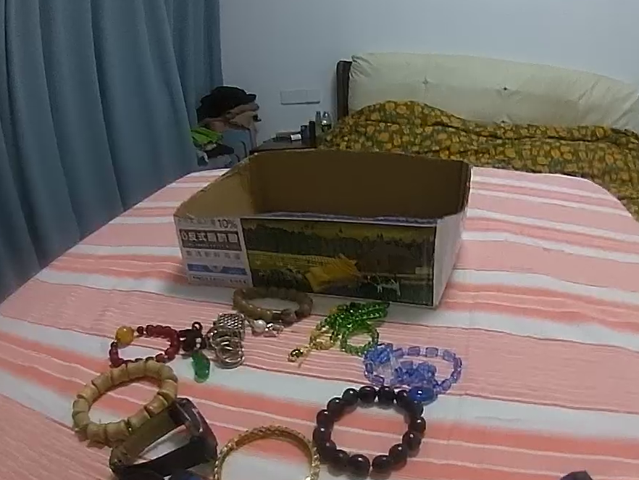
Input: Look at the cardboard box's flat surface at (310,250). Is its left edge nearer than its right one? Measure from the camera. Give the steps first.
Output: Normal (right, down, forward): [-0.34, 0.42, -0.84]
Result: No.
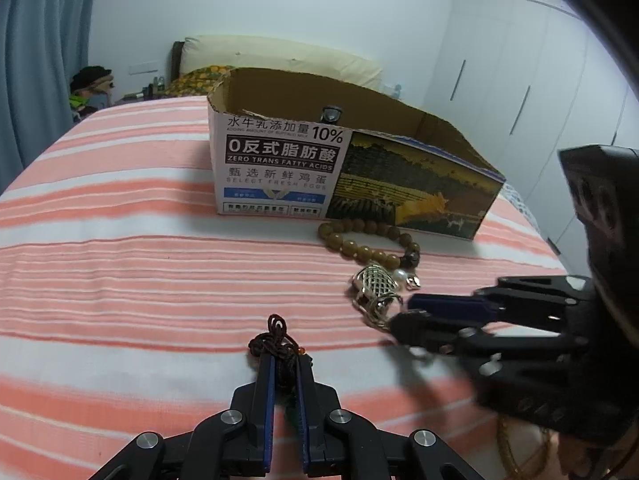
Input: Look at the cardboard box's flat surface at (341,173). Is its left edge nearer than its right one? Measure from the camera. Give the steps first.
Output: Normal (right, down, forward): [0.20, 0.67, -0.72]
Result: Yes.
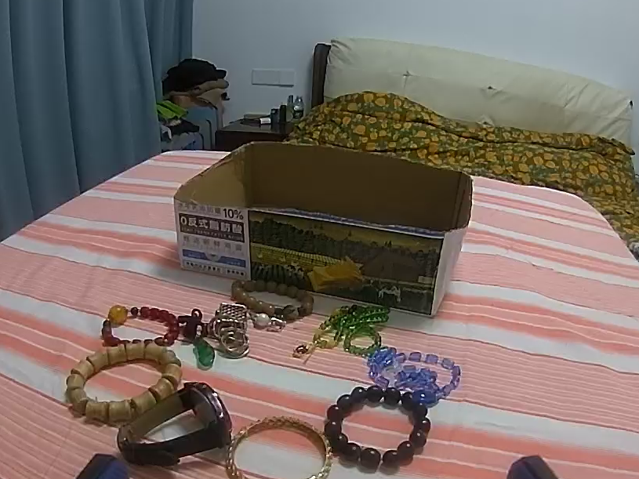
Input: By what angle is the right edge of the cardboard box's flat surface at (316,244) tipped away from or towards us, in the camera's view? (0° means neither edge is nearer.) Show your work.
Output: Normal (right, down, forward): [-0.30, 0.40, -0.87]
Result: Towards by 19°.
